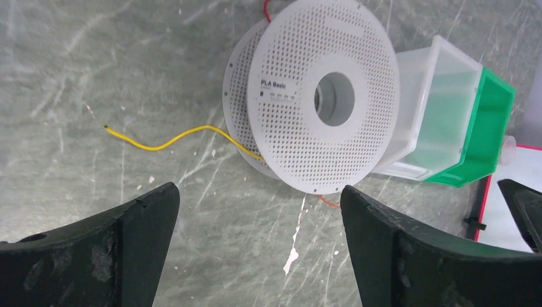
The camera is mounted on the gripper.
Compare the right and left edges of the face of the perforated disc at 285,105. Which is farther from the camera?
the right edge
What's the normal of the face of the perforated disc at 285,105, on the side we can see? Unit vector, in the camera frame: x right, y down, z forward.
[0.49, 0.15, -0.86]
